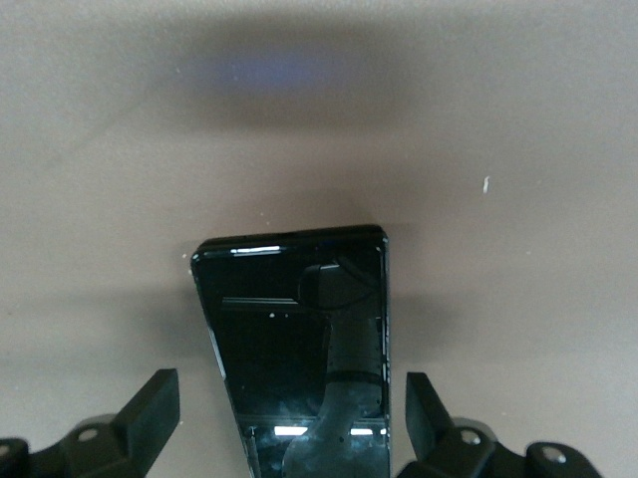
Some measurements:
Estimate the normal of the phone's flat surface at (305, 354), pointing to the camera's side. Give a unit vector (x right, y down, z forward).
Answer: (-0.03, 0.42, -0.91)
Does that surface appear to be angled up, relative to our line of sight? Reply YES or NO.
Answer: NO
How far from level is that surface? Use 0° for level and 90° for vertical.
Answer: 3 degrees
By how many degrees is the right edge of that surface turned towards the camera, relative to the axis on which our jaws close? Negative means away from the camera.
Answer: 2
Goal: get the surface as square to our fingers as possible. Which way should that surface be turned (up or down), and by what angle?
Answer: turn it 19 degrees up
